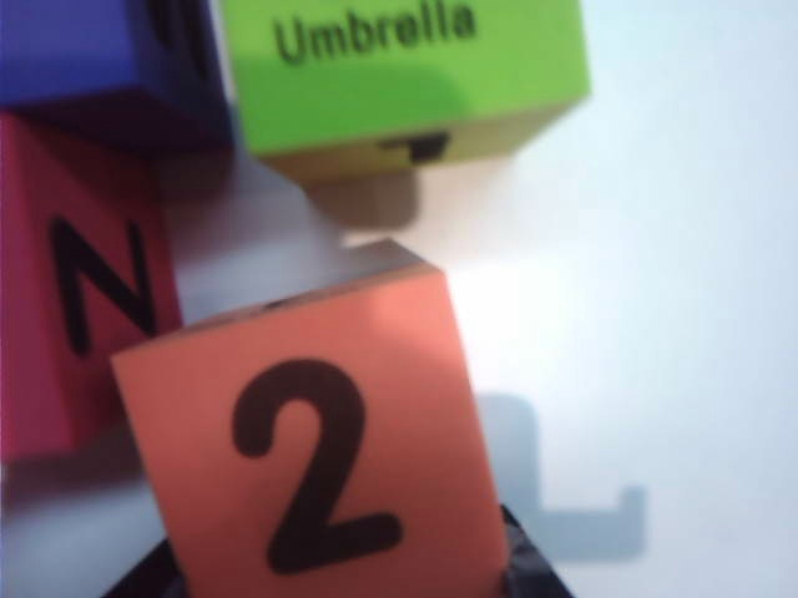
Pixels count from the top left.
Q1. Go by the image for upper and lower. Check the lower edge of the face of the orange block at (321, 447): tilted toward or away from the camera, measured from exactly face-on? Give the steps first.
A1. Normal (right, down, forward): (0.02, 0.11, -0.99)
Result: Away.

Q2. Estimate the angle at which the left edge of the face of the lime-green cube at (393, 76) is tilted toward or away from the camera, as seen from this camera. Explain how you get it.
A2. Normal (right, down, forward): (0.04, 0.10, -0.99)
Result: Toward by 2°.

